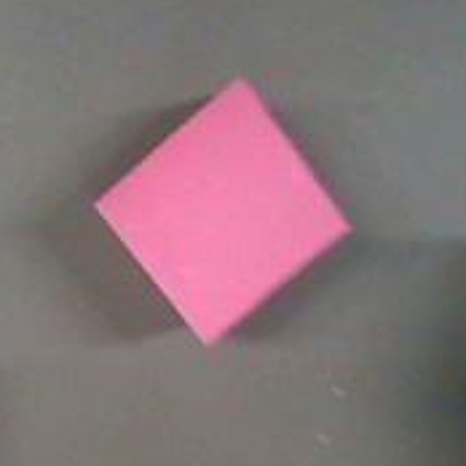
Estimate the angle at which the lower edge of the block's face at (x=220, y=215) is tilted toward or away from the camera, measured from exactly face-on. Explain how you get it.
Normal (right, down, forward): x=0.10, y=0.04, z=-0.99
Result: 1 degree away

